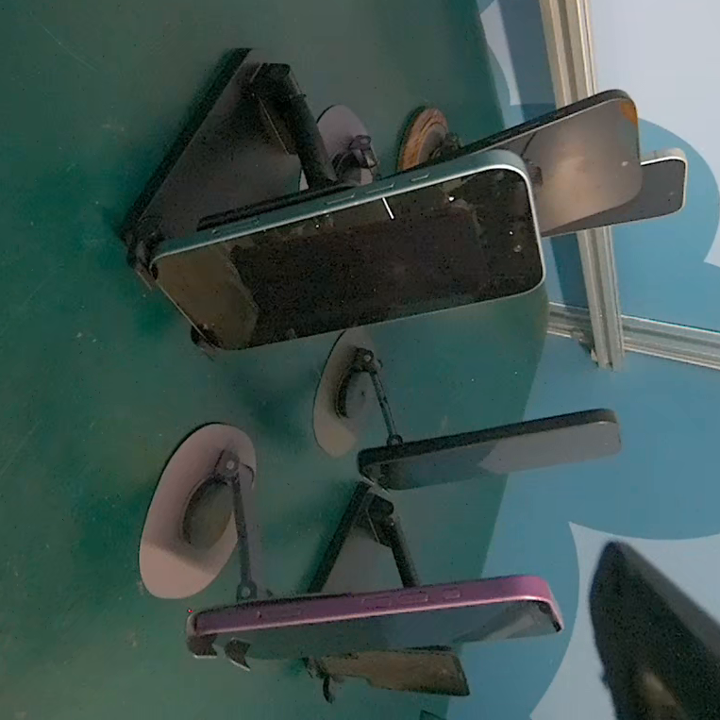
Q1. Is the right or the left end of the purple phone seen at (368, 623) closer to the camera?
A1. the right end

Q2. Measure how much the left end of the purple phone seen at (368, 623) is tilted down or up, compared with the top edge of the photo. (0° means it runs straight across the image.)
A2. 6 deg down

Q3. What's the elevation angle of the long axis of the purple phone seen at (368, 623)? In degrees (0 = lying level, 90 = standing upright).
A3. 62 deg

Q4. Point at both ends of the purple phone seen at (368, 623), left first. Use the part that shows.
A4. (187, 641) and (557, 603)

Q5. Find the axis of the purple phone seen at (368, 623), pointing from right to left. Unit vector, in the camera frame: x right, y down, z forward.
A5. [-0.95, 0.22, 0.24]

